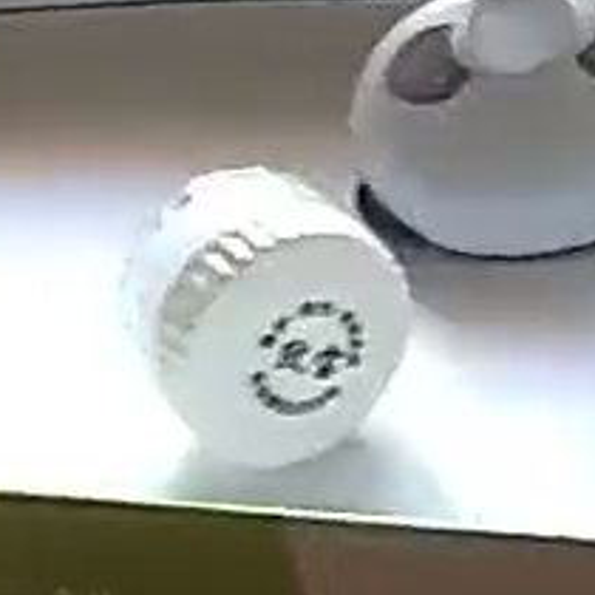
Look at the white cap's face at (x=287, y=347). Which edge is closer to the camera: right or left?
Left

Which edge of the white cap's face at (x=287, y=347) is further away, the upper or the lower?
Lower

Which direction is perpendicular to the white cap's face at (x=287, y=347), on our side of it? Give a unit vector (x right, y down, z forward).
[0.44, 0.40, -0.80]

